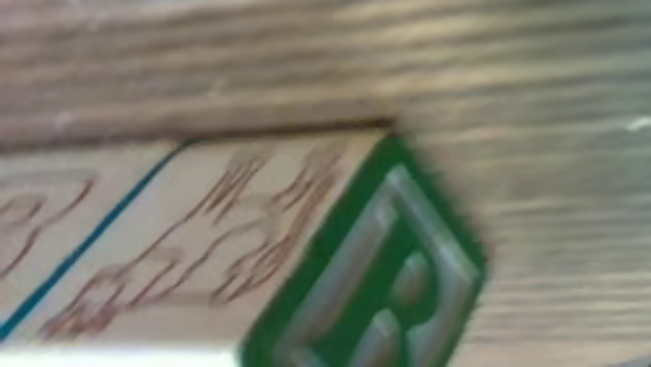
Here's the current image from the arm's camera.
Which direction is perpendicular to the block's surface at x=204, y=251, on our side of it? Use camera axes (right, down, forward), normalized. (-0.45, -0.69, -0.56)
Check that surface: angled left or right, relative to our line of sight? left
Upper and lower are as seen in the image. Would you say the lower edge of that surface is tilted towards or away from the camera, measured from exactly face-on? towards the camera
